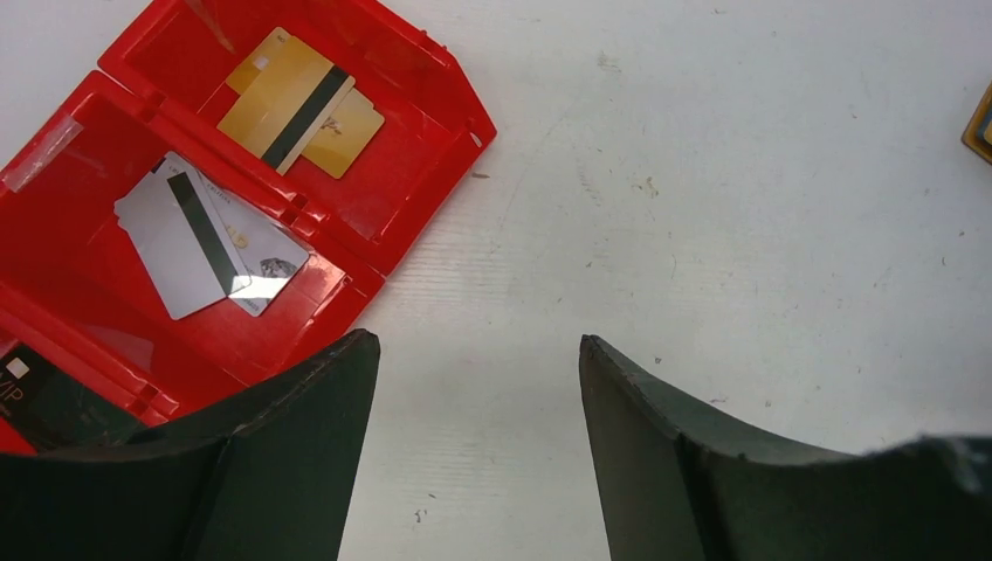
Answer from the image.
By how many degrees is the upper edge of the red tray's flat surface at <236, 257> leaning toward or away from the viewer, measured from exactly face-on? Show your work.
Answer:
Normal (right, down, forward): (0.15, -0.04, -0.99)
Result: 5 deg away
